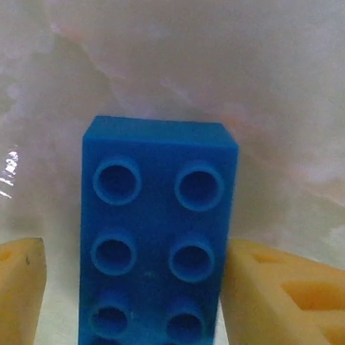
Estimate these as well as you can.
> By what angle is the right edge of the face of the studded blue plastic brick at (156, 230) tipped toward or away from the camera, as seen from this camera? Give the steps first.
Normal (right, down, forward): [0.07, 0.34, -0.94]
Result: away by 2 degrees
